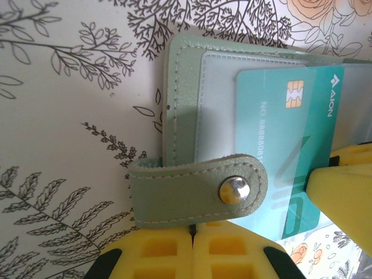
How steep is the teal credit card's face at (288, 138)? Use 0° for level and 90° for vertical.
5 degrees
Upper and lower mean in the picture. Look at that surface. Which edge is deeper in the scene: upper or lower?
lower
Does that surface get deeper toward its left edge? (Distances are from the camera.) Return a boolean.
false
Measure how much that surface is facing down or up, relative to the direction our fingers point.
8 degrees up
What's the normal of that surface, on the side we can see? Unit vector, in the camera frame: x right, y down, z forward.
(0.38, 0.28, -0.88)
